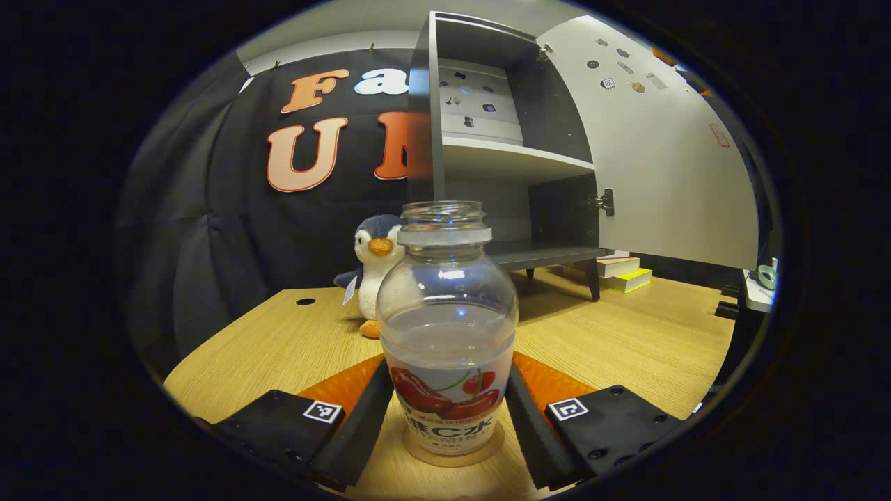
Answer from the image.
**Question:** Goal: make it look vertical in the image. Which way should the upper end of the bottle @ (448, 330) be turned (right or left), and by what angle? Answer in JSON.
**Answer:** {"turn": "none", "degrees": 0}

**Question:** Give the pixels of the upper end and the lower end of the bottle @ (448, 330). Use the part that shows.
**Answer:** (446, 201) and (447, 454)

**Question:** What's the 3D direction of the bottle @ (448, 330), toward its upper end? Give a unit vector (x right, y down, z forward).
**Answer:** x=-0.01, y=-0.99, z=0.12

